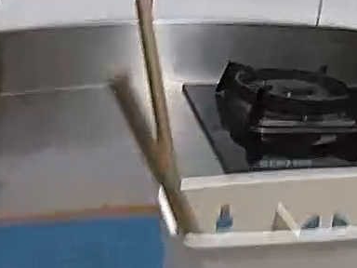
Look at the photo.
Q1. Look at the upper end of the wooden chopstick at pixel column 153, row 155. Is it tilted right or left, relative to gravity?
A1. left

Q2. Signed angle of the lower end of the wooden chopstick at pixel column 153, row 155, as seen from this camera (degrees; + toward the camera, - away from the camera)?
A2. -42

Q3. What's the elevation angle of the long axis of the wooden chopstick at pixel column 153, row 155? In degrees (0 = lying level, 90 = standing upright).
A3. 62°

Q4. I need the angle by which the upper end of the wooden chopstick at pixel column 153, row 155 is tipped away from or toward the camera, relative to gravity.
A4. 20° toward

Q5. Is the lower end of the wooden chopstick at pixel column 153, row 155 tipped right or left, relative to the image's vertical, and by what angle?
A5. 27° right

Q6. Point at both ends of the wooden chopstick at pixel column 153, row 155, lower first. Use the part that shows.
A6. column 194, row 233 and column 114, row 76

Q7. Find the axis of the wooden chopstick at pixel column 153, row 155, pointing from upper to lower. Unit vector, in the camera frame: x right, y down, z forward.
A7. [0.32, 0.70, 0.64]

